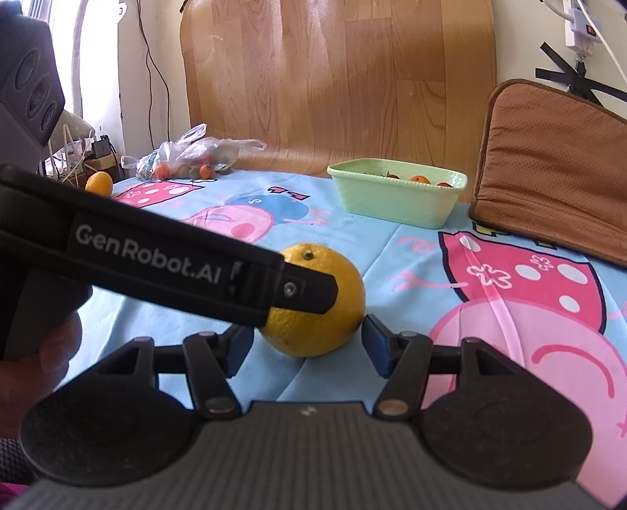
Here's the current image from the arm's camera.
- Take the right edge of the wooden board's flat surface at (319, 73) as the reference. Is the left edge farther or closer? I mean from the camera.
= Farther.
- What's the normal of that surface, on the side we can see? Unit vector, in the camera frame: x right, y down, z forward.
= [-0.52, 0.48, -0.70]
